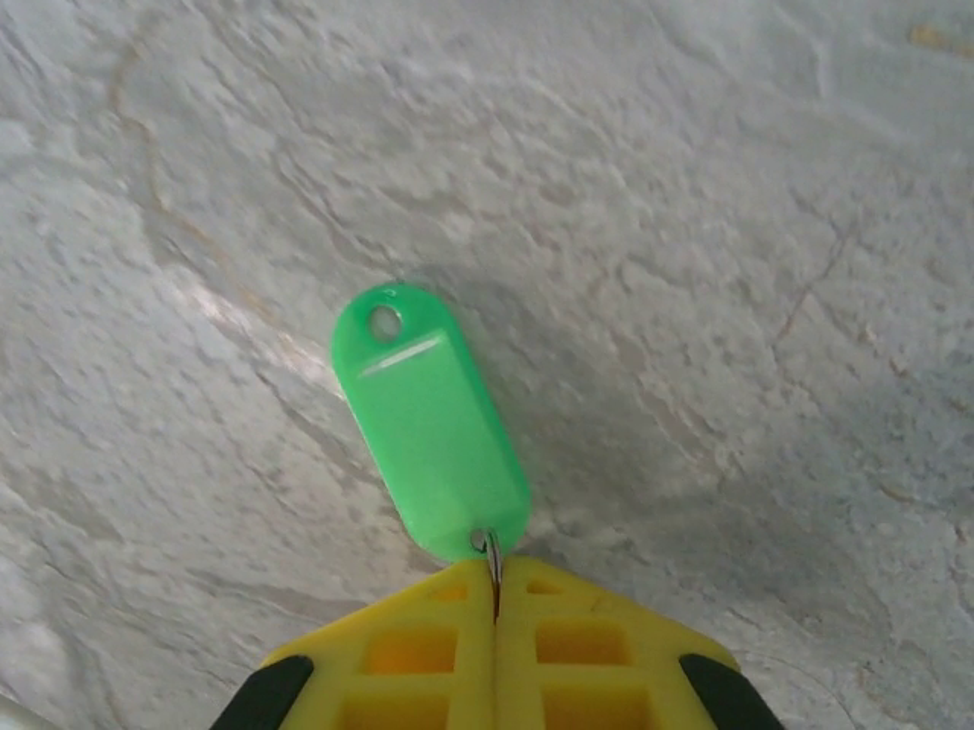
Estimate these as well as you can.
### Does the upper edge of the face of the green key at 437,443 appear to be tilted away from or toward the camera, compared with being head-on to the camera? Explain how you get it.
Normal (right, down, forward): x=-0.09, y=0.16, z=-0.98
Result: toward the camera

